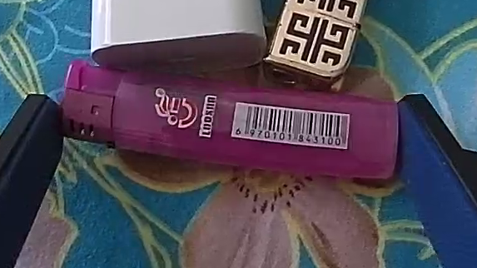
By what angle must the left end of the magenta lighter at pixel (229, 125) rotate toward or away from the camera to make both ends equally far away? Turn it 5 degrees toward the camera
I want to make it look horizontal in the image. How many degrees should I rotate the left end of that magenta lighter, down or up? Turn it 7 degrees down
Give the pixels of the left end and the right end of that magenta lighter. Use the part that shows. (62, 98) and (398, 141)
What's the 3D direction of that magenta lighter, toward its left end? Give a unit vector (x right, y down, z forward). x=-0.99, y=-0.13, z=0.06
